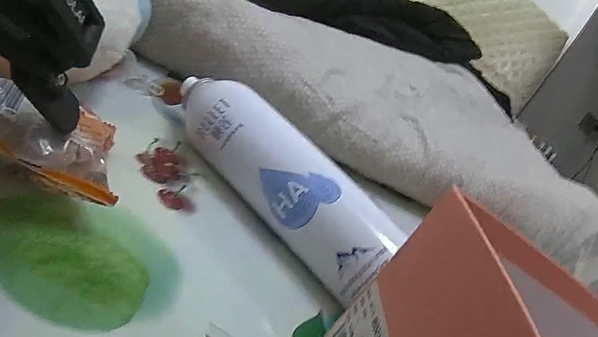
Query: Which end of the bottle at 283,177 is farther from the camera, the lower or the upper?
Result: The upper end.
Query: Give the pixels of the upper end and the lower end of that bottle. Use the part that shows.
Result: 185,80 and 378,277
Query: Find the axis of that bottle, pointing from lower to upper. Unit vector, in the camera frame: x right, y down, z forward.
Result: [-0.65, -0.66, 0.37]
